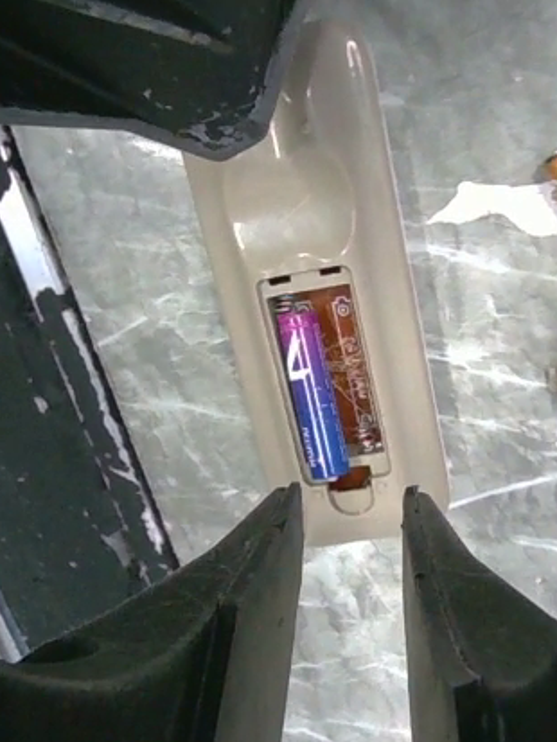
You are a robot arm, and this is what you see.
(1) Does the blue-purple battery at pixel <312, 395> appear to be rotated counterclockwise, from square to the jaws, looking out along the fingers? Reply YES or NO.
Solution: YES
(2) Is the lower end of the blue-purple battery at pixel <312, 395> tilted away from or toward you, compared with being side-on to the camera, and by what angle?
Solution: away by 3°
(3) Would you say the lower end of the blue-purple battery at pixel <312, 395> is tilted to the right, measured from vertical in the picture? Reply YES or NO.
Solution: YES
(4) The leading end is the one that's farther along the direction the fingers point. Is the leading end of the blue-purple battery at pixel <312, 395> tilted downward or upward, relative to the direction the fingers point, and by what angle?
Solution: up by 45°
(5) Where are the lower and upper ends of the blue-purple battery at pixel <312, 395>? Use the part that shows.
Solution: <332, 480> and <292, 310>
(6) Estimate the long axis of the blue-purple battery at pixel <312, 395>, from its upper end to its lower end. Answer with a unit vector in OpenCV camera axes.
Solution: [0.23, 0.97, 0.01]
